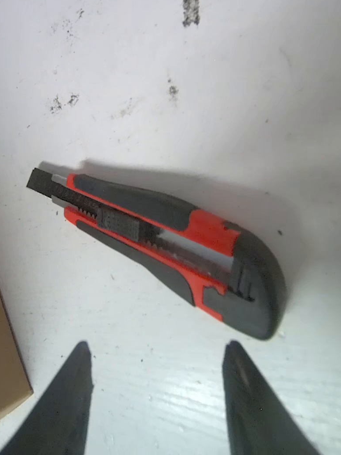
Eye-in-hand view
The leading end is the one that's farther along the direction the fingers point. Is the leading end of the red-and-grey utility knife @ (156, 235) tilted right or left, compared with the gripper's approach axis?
left
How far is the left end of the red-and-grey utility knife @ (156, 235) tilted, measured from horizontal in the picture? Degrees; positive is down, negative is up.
-27
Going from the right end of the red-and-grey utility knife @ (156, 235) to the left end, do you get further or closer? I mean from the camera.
further
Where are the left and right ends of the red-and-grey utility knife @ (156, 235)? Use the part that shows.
(31, 172) and (287, 301)
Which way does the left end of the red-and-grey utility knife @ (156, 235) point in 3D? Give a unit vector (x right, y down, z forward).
x=-0.79, y=-0.34, z=0.51
